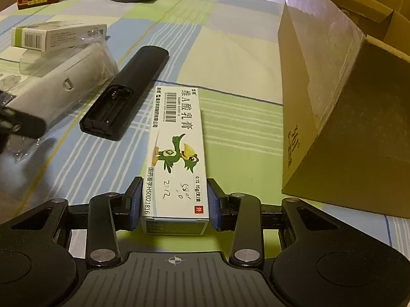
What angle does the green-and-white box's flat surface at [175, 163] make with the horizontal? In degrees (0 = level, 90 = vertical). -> 3 degrees
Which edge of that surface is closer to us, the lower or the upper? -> The lower edge
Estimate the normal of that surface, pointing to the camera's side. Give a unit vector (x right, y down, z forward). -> [0.11, -0.63, -0.77]
